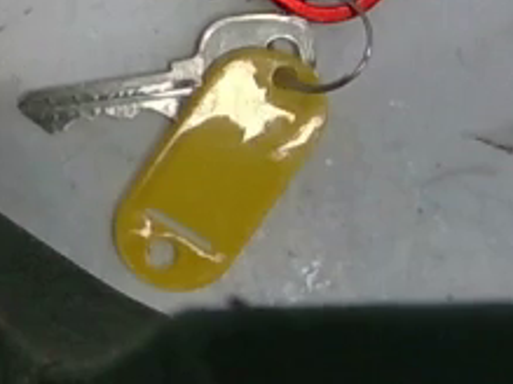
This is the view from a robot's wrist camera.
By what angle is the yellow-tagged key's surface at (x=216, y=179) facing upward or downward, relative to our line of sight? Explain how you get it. Normal (right, down, forward): (0.18, 0.24, -0.95)
Result: 14 deg down.
